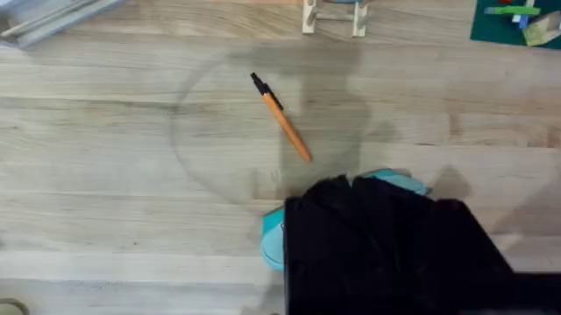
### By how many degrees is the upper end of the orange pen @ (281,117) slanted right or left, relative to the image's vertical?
Left by 32 degrees

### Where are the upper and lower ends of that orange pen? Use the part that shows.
(253,72) and (309,161)

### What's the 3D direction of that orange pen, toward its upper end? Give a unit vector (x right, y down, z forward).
x=-0.54, y=-0.83, z=-0.12

